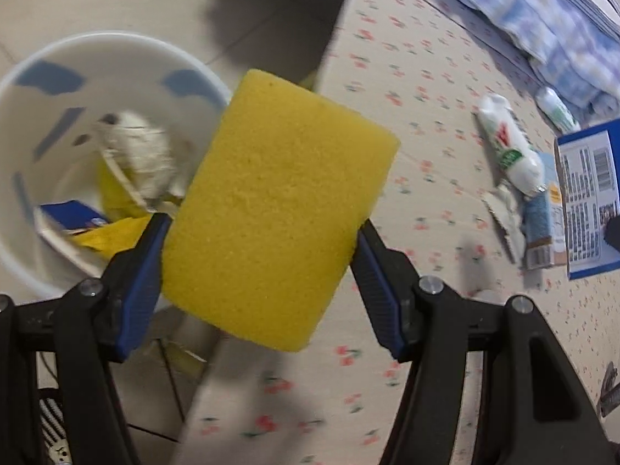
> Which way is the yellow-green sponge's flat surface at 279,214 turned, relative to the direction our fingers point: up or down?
up
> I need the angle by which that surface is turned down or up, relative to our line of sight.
2° down
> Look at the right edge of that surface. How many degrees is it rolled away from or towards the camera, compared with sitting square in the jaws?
3° away from the camera
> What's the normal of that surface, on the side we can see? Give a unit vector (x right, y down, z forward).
(0.21, 0.08, -0.97)
